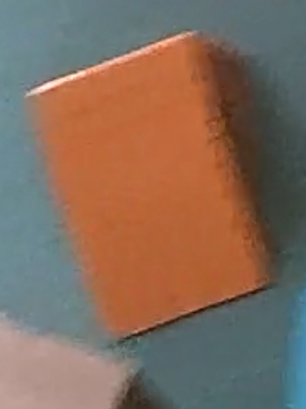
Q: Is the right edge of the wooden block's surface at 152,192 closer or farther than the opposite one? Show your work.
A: Normal (right, down, forward): [-0.32, 0.12, -0.94]
Result: closer
